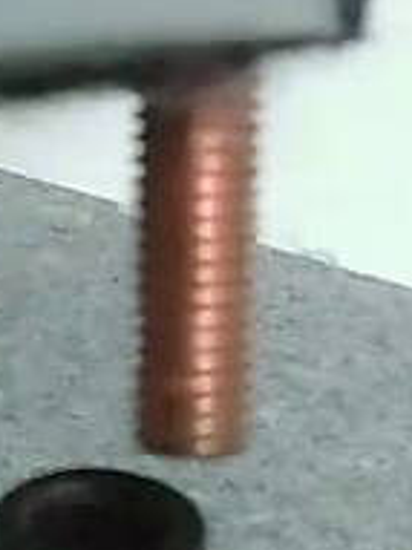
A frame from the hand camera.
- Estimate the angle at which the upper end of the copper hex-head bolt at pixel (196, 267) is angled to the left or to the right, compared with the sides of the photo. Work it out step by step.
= Ends: upper (194, 71); lower (197, 456)
Result: 0°
